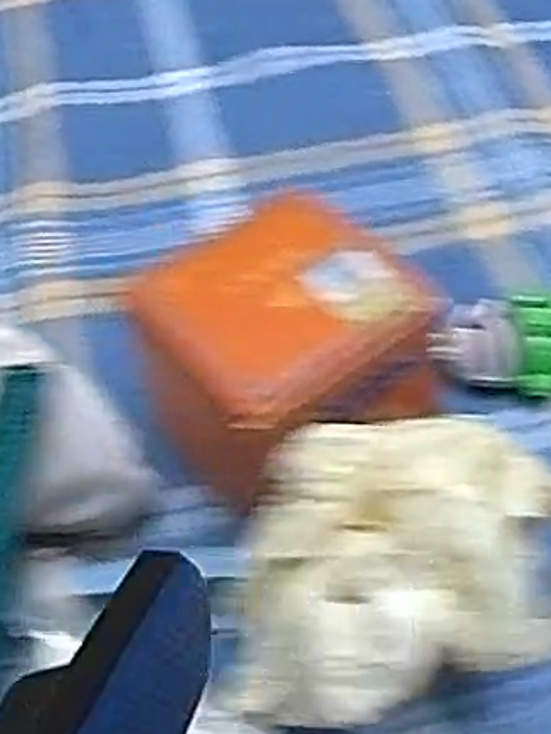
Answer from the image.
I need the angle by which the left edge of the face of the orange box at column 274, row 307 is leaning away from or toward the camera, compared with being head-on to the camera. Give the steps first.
Normal (right, down, forward): (-0.09, -0.60, -0.79)
Result: 7 deg away from the camera
